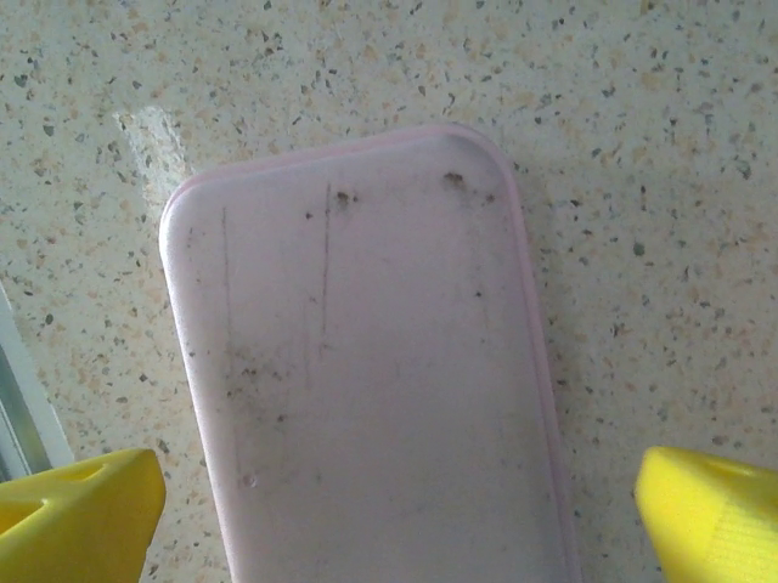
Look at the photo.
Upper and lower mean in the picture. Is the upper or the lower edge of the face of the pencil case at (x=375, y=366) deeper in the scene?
lower
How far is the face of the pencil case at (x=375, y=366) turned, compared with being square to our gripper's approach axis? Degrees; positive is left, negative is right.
1
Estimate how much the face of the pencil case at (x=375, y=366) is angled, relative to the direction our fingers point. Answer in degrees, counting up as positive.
20
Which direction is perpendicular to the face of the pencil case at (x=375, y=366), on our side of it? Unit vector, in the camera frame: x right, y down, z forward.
(-0.04, 0.09, -1.00)
